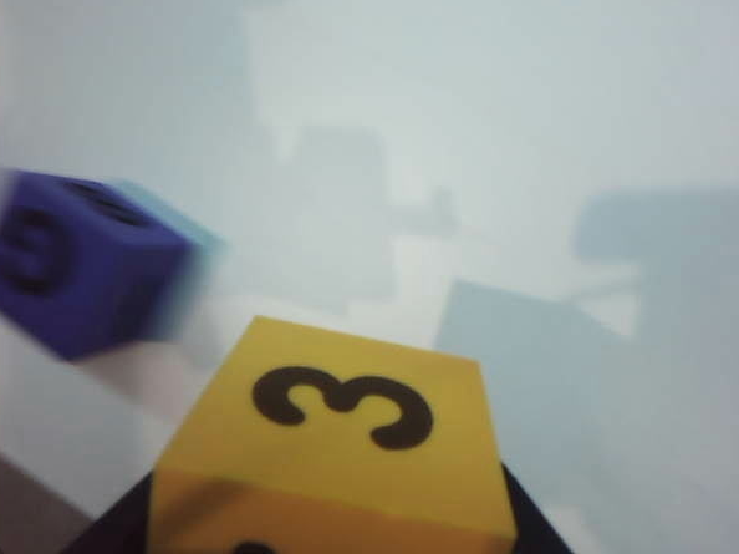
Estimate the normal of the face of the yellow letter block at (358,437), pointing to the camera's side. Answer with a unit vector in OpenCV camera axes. [0.14, -0.92, -0.37]
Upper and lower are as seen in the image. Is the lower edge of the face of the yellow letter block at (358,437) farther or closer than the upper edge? Closer
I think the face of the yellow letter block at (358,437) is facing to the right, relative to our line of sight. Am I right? Yes
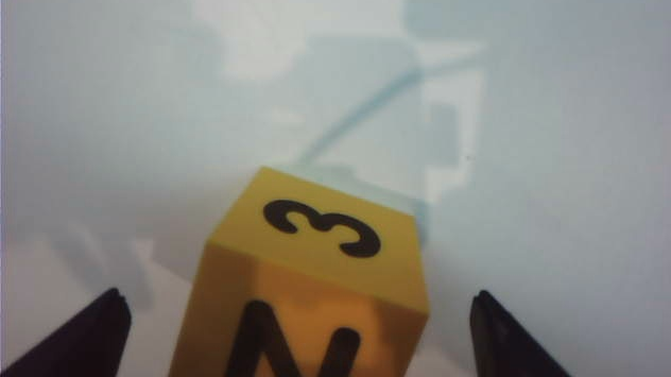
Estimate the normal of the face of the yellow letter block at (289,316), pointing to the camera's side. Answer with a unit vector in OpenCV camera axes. [-0.06, 0.31, -0.95]
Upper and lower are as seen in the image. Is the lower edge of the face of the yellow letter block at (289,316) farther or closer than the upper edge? Farther
